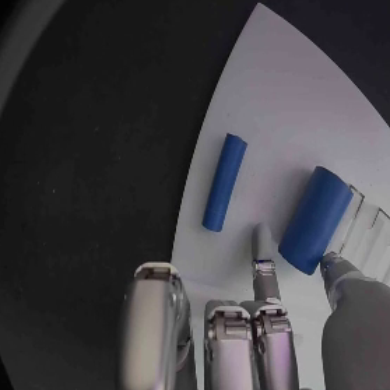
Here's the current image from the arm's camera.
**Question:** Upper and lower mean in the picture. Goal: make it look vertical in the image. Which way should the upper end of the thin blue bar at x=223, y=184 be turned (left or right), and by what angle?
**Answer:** turn it left by 17 deg

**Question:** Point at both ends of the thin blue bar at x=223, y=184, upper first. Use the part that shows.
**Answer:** x=238, y=137 and x=210, y=231

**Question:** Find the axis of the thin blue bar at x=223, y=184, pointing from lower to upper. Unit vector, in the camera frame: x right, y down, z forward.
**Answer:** [0.28, -0.94, -0.19]

